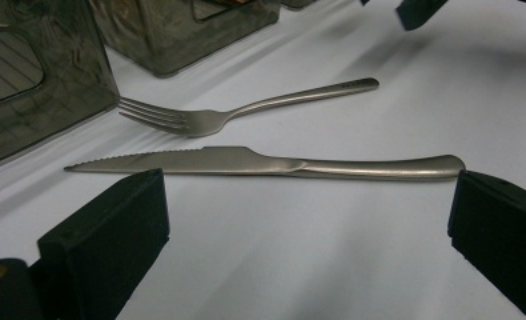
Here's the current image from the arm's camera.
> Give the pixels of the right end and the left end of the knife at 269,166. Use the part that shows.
464,173 and 65,158
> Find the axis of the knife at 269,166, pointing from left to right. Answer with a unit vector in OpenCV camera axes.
(1.00, 0.04, 0.03)
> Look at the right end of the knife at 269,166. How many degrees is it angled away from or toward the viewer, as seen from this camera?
away from the viewer by 5°
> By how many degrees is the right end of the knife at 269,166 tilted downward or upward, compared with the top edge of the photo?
downward by 2°
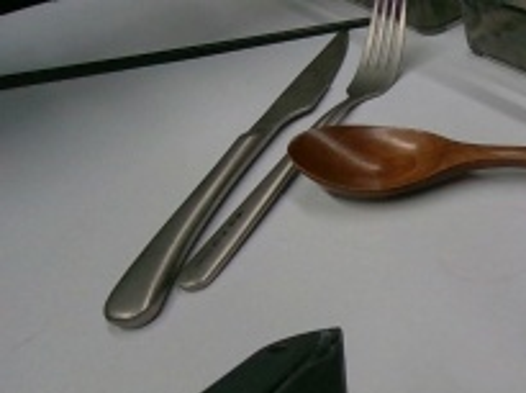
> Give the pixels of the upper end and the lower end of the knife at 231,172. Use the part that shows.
348,37 and 104,318
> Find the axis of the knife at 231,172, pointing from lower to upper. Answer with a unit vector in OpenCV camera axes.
(0.46, -0.63, 0.63)
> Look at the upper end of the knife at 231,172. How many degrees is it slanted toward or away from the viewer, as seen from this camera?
away from the viewer by 43°
